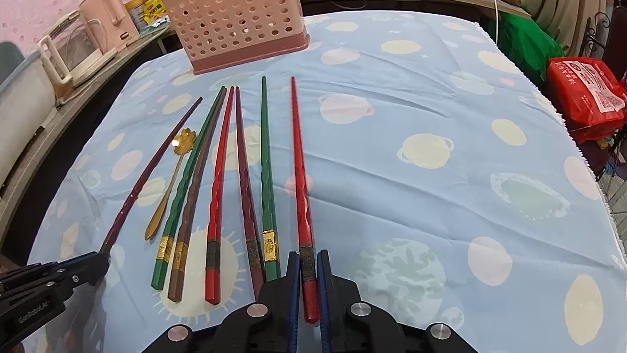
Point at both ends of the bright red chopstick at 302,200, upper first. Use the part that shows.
291,76 and 314,323

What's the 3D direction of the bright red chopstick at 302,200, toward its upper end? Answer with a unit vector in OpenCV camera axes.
x=-0.10, y=-0.73, z=0.68

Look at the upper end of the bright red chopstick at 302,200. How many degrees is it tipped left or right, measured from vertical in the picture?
Left by 5°

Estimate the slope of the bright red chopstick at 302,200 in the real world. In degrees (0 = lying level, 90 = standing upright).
2°

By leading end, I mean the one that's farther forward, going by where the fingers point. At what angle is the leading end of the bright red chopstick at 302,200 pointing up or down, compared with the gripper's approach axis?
Up by 37°

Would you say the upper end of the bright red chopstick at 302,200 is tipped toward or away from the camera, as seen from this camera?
Away

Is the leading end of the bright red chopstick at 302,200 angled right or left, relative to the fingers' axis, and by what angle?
Left by 6°

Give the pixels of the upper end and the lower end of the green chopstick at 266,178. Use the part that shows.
263,76 and 274,281

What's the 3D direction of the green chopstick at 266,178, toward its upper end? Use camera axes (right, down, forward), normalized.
x=-0.16, y=-0.73, z=0.66

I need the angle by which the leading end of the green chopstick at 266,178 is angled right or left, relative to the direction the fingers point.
Left by 10°

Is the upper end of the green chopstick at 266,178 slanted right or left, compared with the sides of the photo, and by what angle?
Left by 3°

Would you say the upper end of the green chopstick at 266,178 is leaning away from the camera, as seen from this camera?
Yes

